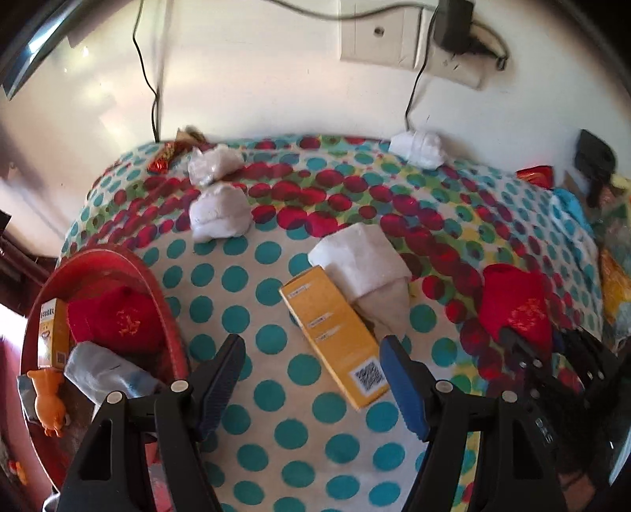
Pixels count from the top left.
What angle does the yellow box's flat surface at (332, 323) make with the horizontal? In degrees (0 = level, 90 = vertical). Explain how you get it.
Normal (right, down, forward): [0.00, -0.42, -0.91]
Up: [-0.03, -0.50, -0.86]
Result: 6 deg
